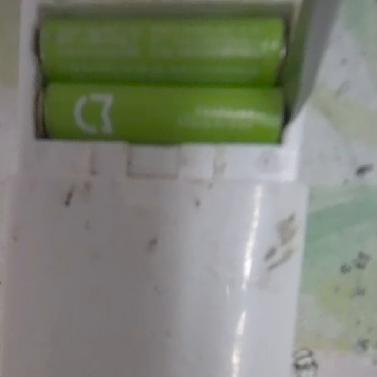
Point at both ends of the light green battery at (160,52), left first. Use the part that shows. (38,47) and (283,56)
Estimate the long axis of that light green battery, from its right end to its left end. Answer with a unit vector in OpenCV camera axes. [-1.00, -0.09, 0.03]
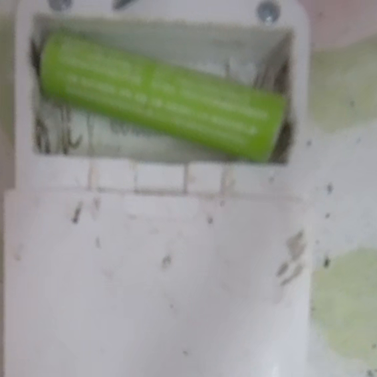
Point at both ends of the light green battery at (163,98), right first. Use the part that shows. (280,135) and (40,59)
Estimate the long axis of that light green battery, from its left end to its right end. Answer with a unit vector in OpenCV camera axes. [0.96, 0.28, -0.07]
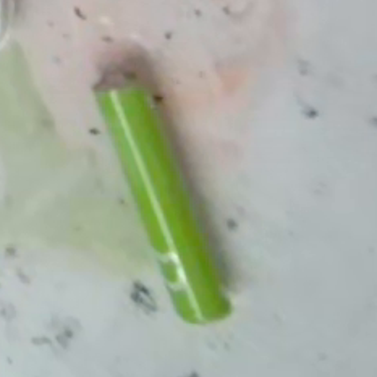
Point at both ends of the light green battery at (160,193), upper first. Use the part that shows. (115,75) and (209,323)
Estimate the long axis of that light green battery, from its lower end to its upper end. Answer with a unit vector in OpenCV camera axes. [-0.27, -0.92, -0.27]
